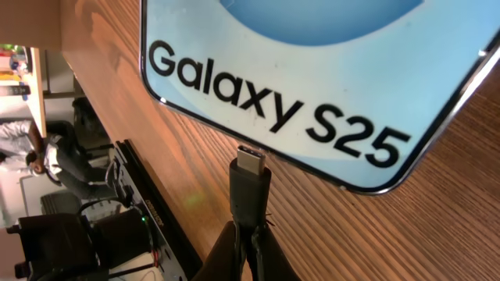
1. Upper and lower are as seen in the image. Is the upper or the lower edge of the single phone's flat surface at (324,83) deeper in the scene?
The lower edge.
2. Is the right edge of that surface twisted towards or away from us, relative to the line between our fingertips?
Towards us.
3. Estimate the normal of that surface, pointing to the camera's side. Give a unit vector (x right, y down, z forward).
[-0.38, 0.35, -0.86]
